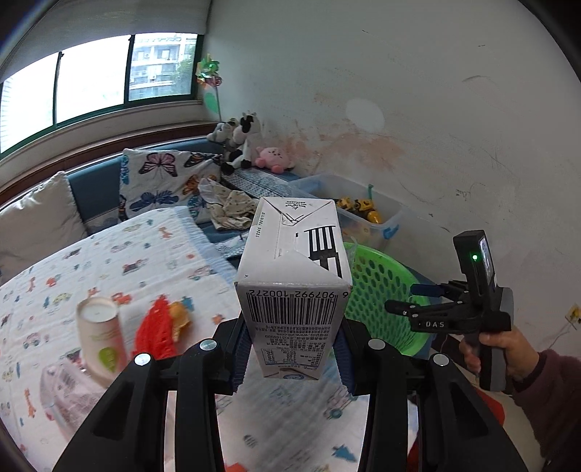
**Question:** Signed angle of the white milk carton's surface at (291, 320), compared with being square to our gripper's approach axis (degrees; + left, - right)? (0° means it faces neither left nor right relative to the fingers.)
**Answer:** 4

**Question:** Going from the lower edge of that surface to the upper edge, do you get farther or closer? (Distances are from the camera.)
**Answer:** Closer.

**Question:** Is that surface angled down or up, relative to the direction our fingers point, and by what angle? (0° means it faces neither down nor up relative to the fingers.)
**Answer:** 21 deg down.

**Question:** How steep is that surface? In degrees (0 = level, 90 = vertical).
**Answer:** 89 deg.

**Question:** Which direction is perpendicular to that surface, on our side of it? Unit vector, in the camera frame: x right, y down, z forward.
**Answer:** x=-0.05, y=0.56, z=-0.83

